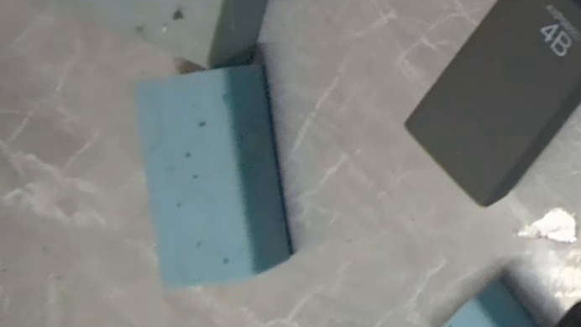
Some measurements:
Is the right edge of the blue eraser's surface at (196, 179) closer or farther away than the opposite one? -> closer
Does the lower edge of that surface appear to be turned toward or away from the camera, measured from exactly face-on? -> away
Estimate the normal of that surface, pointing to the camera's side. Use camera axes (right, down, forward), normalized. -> x=-0.73, y=0.20, z=-0.65
